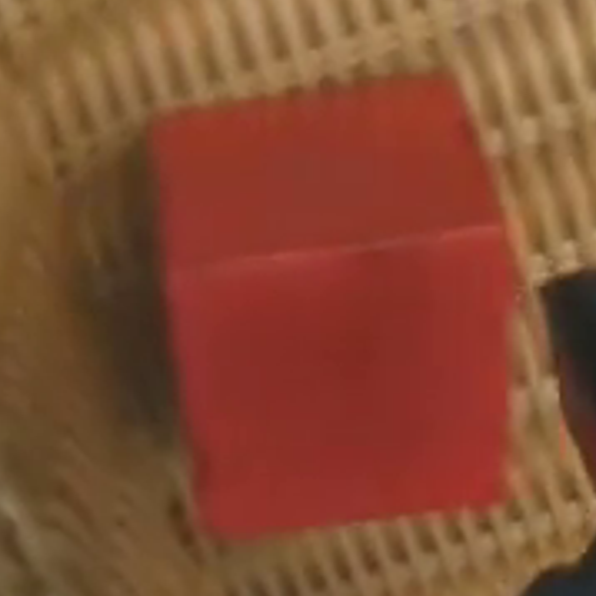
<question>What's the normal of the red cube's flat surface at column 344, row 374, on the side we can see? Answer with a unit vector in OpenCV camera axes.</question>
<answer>(0.10, 0.54, -0.84)</answer>
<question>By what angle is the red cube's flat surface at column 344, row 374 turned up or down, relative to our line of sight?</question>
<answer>35 deg down</answer>
